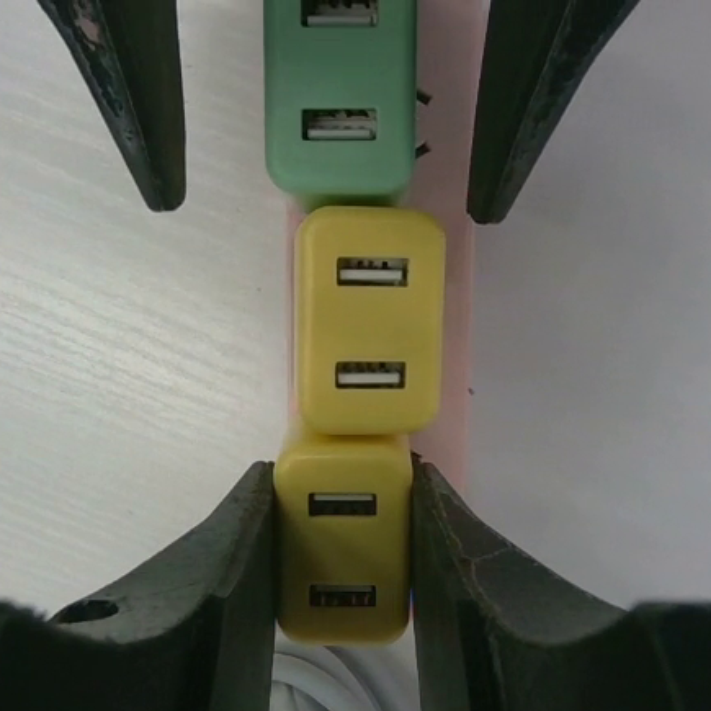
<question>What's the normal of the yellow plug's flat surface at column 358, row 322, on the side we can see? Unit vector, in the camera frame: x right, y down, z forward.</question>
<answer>[0.04, 0.12, -0.99]</answer>
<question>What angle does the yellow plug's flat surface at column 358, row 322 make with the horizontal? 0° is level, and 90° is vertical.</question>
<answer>1°</answer>
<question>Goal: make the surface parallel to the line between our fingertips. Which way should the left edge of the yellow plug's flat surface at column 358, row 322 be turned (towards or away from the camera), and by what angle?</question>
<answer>turn it 2° away from the camera</answer>
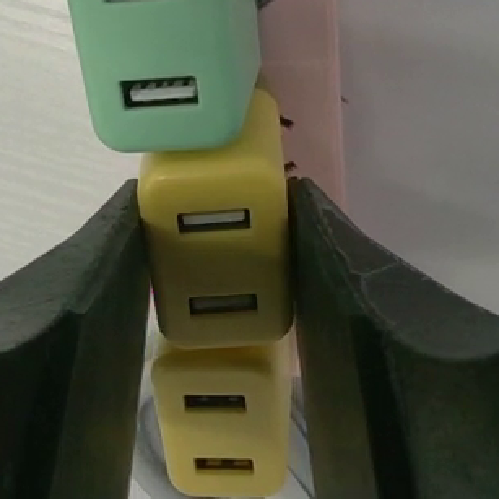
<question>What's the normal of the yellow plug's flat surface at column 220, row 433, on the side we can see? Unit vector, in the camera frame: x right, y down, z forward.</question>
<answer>[0.00, 0.55, -0.84]</answer>
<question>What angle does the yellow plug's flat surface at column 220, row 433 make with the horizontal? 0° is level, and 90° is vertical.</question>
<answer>7°</answer>
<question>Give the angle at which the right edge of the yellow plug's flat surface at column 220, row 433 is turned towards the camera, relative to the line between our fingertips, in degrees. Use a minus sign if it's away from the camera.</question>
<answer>2</answer>
